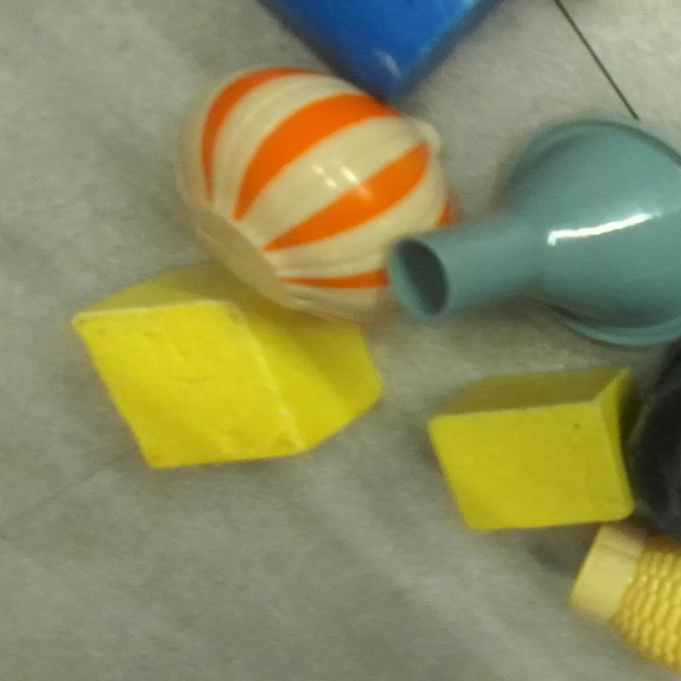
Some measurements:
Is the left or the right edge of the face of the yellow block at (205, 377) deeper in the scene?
the left edge
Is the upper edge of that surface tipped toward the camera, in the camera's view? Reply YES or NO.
YES
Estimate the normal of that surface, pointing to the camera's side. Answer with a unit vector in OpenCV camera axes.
x=-0.40, y=0.43, z=-0.81
